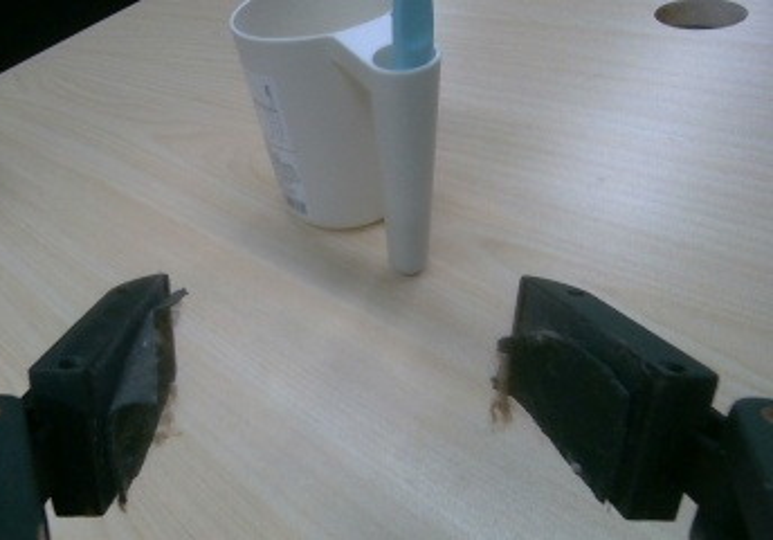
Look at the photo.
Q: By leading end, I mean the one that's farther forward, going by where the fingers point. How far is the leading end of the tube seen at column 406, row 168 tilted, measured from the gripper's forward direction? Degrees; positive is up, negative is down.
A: -57
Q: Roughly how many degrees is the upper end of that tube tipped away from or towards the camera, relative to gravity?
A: Towards the camera by 3°.
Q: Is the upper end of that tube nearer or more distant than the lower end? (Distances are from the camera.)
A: Nearer.
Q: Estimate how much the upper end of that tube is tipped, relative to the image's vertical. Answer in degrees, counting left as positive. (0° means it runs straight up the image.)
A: 1
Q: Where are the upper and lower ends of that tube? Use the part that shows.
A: column 404, row 55 and column 408, row 273
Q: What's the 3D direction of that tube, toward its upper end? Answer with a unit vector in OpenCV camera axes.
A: (-0.04, -0.63, -0.78)
